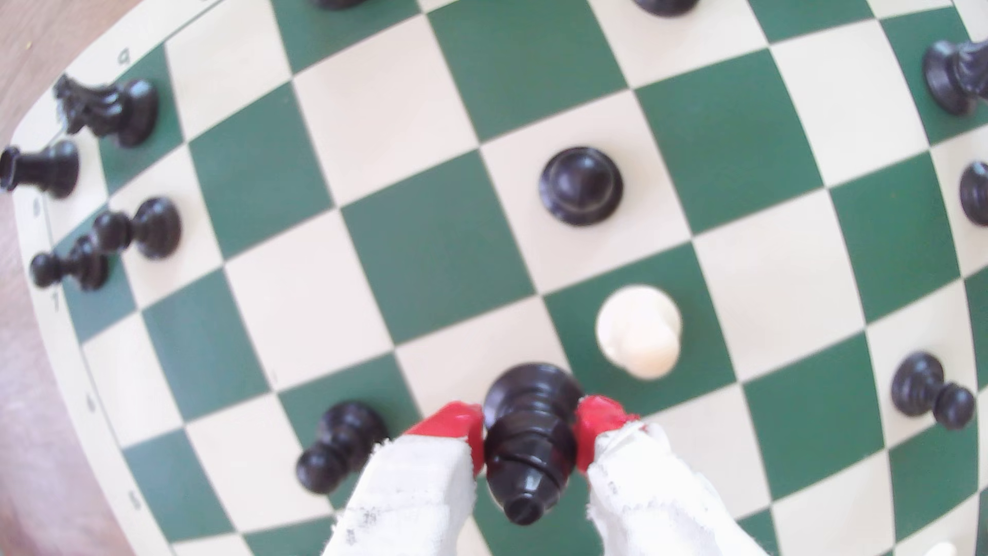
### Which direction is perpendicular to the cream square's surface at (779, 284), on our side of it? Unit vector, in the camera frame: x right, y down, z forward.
x=-0.14, y=0.11, z=-0.98

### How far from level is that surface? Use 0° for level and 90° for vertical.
0 degrees

